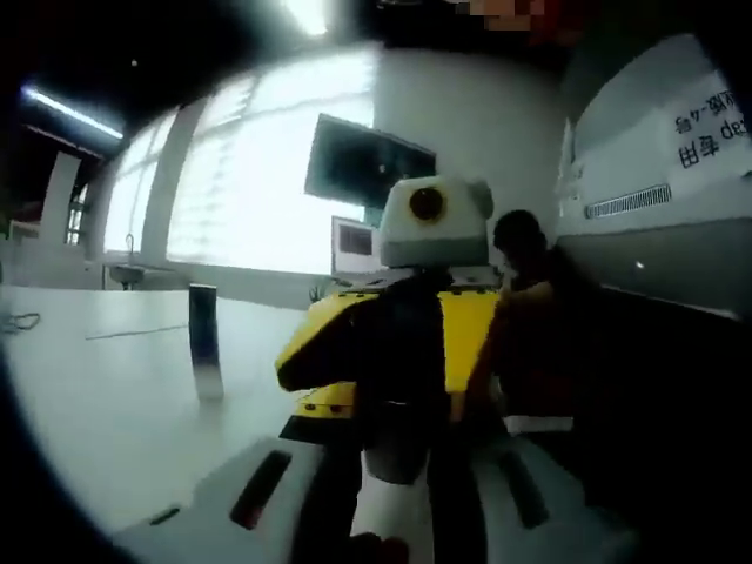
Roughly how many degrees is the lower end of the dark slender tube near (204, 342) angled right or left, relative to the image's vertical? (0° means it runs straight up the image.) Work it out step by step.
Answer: Ends: lower (210, 400); upper (203, 284)
Result: right by 3°
